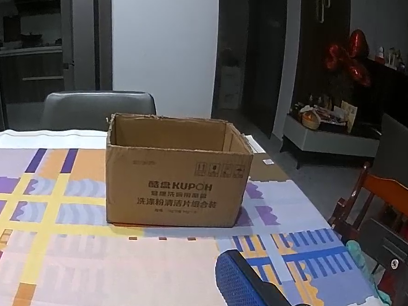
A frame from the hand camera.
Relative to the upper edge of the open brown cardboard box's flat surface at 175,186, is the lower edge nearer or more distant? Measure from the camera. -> More distant.
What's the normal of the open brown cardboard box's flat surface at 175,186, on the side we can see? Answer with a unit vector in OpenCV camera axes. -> (0.19, 0.46, -0.87)
